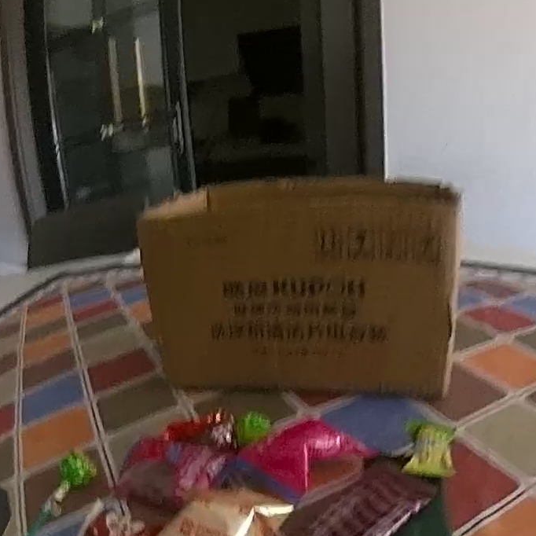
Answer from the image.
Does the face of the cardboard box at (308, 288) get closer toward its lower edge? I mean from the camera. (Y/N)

N

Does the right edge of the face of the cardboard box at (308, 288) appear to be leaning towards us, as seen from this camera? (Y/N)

Y

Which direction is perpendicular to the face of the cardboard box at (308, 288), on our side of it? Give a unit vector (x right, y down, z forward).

[-0.28, 0.30, -0.91]

